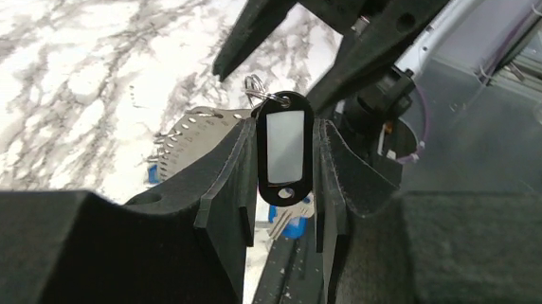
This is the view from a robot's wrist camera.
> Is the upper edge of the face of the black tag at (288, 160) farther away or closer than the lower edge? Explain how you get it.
Normal (right, down, forward): x=0.09, y=0.30, z=-0.95
Result: closer
